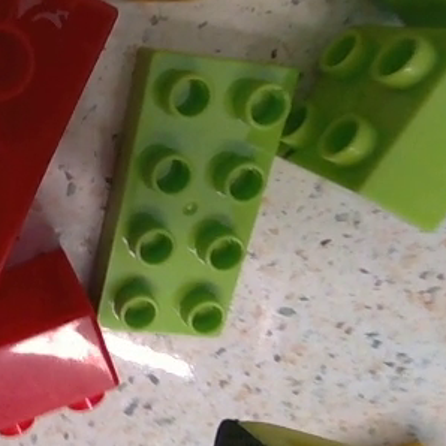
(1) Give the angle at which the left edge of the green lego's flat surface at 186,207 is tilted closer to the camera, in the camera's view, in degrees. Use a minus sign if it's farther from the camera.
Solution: 21
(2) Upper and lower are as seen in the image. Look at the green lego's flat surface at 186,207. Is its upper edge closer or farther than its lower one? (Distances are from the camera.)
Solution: closer
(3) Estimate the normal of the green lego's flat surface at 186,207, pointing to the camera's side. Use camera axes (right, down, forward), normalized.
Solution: [0.39, 0.33, -0.86]
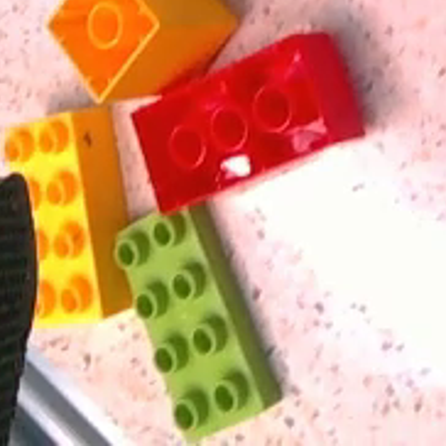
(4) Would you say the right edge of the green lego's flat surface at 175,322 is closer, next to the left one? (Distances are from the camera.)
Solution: yep
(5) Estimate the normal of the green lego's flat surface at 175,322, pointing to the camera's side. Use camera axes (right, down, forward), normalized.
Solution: [-0.55, 0.15, -0.82]
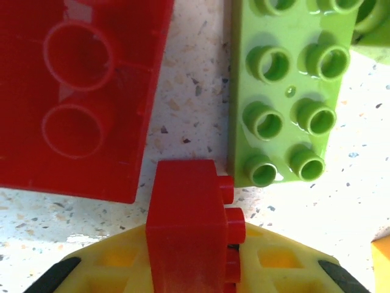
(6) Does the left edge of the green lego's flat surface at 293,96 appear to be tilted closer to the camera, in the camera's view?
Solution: yep
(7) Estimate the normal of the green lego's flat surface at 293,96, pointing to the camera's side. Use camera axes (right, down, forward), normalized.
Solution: [0.11, 0.42, -0.90]
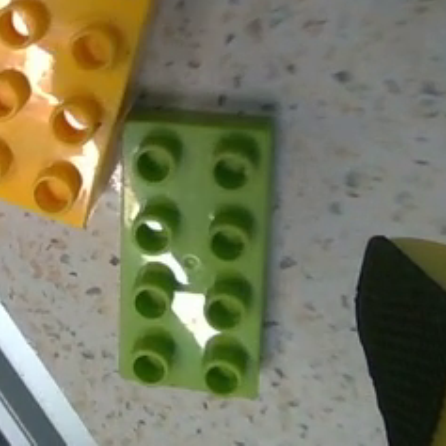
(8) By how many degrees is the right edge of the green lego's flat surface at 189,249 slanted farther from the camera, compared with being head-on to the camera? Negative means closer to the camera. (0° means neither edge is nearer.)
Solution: -6
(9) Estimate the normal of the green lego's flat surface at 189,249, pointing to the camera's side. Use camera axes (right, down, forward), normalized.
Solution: [-0.04, 0.43, -0.90]
